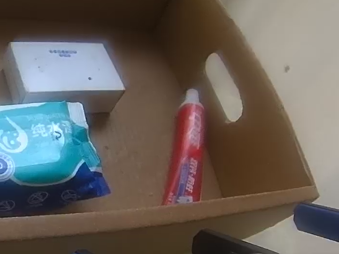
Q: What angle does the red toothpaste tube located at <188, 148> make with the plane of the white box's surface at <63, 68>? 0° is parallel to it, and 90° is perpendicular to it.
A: 7°
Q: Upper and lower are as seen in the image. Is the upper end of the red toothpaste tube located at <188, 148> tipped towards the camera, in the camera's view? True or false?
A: false
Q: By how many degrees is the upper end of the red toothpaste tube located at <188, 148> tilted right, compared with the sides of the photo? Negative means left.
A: 5
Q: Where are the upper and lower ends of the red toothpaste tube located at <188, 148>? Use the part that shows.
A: <192, 88> and <181, 208>
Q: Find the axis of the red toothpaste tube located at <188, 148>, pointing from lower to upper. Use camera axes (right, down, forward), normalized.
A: (0.10, -0.83, 0.56)
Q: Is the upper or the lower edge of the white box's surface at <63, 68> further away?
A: upper
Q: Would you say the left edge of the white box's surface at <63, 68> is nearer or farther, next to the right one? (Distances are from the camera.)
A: nearer
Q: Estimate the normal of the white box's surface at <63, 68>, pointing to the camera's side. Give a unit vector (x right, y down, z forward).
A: (0.52, -0.53, -0.67)
